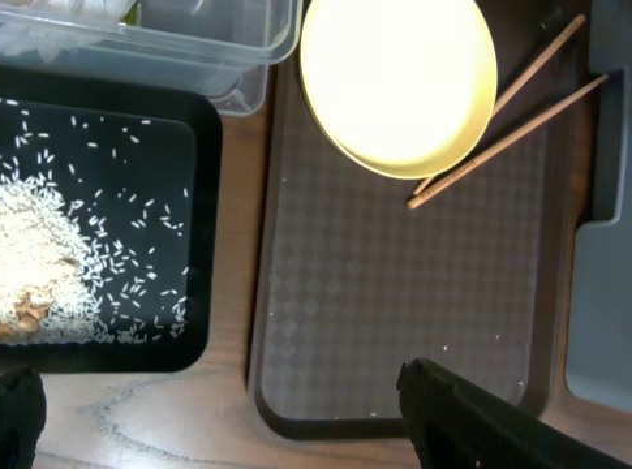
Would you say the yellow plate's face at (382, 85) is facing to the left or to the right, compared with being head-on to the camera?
to the right

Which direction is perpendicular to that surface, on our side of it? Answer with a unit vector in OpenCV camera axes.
x=0.45, y=0.00, z=-0.90

